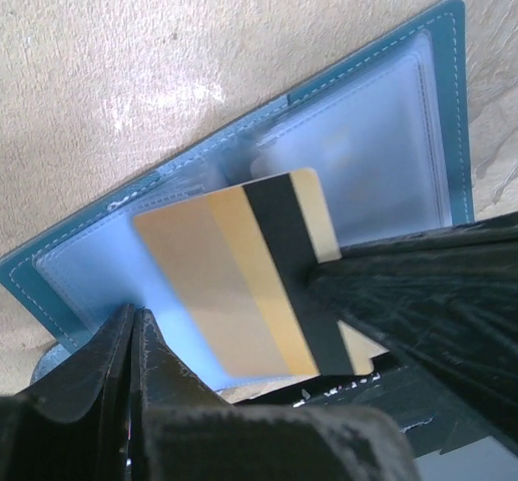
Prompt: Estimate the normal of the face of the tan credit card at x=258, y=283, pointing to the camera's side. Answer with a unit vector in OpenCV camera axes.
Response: x=-0.10, y=0.63, z=-0.77

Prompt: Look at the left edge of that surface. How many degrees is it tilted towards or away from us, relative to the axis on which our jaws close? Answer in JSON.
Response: {"direction": "away", "degrees": 16}

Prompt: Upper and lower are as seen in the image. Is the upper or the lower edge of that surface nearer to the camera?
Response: the upper edge

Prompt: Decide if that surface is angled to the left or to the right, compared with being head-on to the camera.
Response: left

